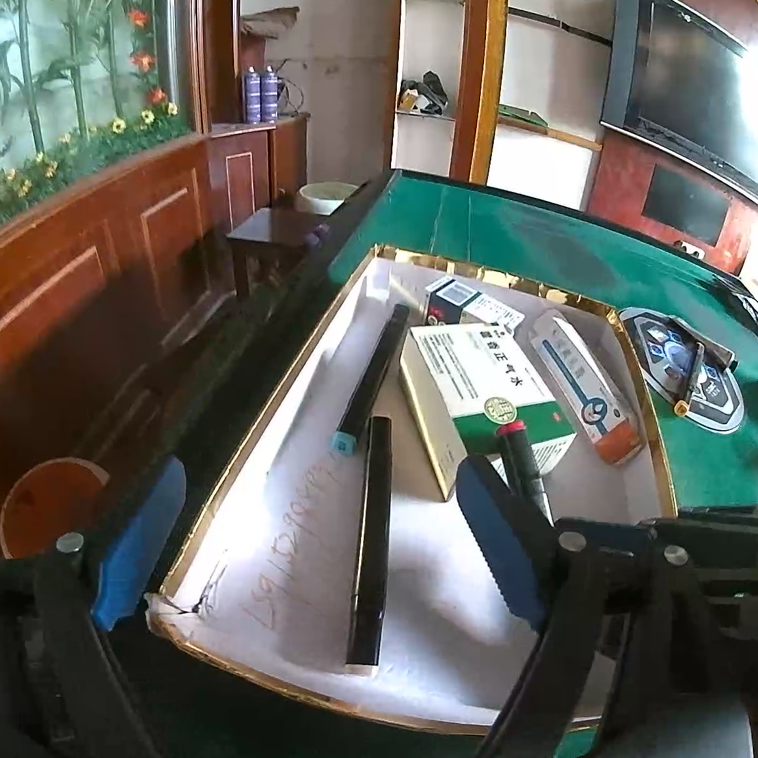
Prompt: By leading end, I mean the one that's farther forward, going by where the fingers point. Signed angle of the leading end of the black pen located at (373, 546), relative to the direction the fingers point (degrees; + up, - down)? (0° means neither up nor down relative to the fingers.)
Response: 24

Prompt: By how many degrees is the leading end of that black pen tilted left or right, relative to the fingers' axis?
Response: Right by 9 degrees

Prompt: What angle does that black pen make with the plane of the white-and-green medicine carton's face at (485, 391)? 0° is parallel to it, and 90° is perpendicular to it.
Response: 1 degree

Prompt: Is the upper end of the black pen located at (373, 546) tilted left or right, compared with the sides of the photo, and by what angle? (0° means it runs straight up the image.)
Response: Right by 4 degrees

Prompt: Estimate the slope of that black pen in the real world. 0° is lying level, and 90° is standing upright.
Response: 1 degree

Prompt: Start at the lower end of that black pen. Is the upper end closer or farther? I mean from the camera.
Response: Farther

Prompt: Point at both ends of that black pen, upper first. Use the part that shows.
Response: (380, 416) and (360, 674)

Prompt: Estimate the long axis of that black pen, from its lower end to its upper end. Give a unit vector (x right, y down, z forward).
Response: [0.02, -0.68, 0.73]

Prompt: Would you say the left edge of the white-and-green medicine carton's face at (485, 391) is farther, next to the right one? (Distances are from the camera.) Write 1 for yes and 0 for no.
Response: 0

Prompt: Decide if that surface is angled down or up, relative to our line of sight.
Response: Up

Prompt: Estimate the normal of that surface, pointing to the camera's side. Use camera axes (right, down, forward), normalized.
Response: [0.11, -0.71, -0.69]

